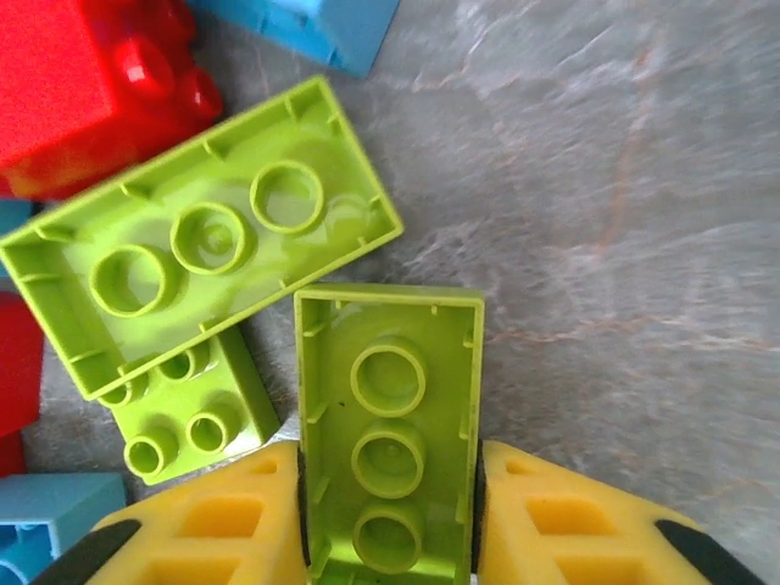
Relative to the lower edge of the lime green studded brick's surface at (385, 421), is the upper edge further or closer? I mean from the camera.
Closer.
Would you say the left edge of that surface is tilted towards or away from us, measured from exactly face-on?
Away from us.
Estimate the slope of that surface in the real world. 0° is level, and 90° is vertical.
2 deg.
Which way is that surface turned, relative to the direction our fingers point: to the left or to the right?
To the left.
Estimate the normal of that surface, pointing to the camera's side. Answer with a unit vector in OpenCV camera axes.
[-0.15, 0.17, -0.97]
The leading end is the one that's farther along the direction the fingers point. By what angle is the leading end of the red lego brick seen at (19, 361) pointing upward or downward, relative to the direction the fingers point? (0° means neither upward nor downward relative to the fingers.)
Upward by 74 deg.
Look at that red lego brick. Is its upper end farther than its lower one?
No.
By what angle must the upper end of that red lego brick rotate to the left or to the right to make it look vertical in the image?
Turn it to the right by 1 deg.
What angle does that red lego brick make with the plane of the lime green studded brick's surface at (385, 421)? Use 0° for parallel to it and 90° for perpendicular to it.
0 deg.
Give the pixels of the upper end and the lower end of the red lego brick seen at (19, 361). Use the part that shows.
(19, 292) and (20, 432)
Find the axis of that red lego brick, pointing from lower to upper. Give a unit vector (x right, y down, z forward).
[0.12, -0.98, -0.18]
